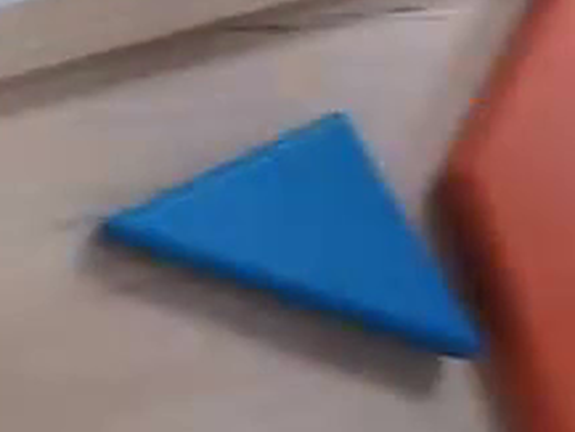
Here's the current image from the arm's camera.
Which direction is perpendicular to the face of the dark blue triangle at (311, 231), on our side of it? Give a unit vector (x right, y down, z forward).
[0.33, -0.23, -0.92]
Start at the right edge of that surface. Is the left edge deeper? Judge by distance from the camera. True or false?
false
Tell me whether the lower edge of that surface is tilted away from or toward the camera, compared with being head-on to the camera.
toward the camera
